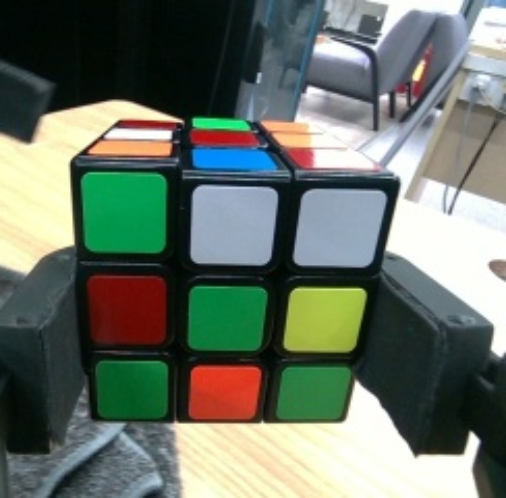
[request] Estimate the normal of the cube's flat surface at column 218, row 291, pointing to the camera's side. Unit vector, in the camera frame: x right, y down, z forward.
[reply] x=0.14, y=0.37, z=-0.92
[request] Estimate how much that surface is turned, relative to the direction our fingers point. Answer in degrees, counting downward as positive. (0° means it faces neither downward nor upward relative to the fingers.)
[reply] 4
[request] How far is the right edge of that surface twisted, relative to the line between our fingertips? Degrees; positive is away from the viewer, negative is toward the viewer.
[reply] 0
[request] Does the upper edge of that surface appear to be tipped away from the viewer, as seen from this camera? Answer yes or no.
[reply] no
